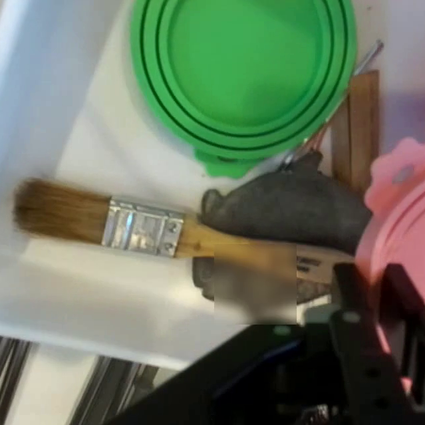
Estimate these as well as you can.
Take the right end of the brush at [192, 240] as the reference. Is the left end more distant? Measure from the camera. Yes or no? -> no
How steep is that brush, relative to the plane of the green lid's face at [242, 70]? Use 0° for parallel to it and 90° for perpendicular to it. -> 2°
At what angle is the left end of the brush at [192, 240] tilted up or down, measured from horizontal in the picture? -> up by 12°
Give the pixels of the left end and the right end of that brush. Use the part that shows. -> [14, 203] and [350, 273]
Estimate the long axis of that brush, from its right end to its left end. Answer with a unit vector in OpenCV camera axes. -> [-0.96, -0.22, -0.19]
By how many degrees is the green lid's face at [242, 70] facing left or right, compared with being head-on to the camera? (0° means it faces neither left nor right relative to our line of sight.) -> right by 11°
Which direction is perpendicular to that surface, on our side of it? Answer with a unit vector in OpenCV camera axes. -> [0.13, 0.38, -0.92]
